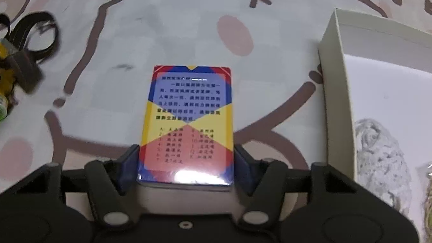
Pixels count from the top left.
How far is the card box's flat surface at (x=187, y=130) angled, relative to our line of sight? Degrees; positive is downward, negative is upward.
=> -17
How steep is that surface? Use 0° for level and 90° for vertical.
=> 1 degree.
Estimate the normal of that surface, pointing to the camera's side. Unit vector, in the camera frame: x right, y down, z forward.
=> (0.04, -0.32, -0.95)
